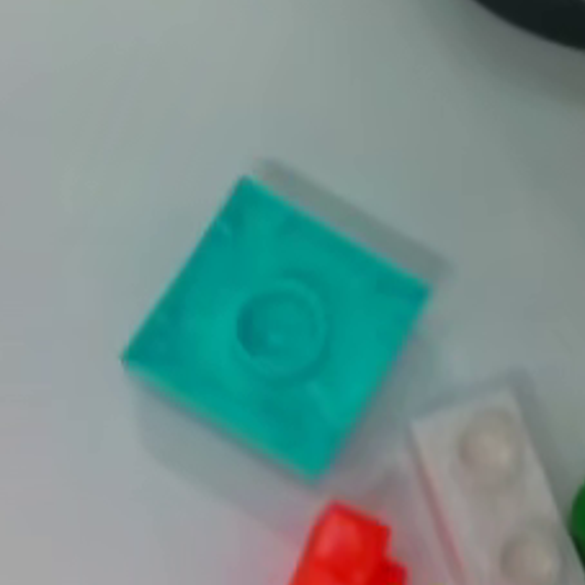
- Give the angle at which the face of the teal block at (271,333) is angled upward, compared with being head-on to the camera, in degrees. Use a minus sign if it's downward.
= 11
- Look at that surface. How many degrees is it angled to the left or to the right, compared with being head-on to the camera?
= 2° to the right
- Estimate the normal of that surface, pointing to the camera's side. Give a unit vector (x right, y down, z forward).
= (0.04, -0.22, -0.97)
